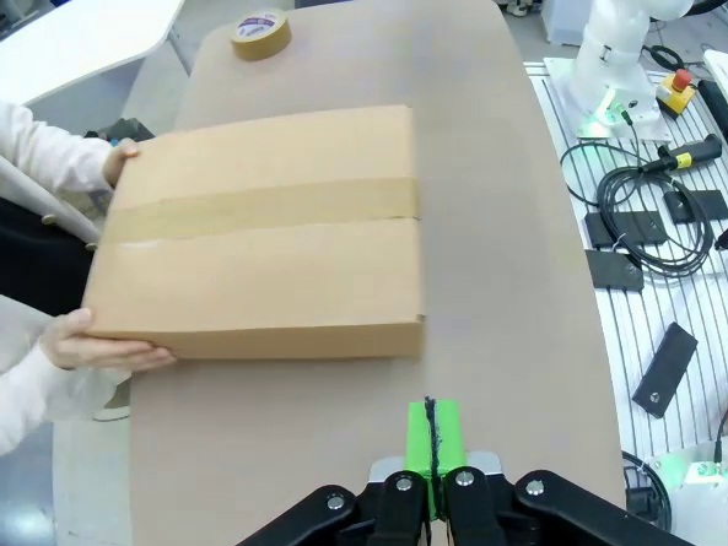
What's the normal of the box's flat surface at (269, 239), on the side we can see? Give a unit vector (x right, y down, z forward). [-0.12, -0.41, -0.90]
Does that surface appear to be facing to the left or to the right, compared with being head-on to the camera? Left.
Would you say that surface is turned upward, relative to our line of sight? Yes.
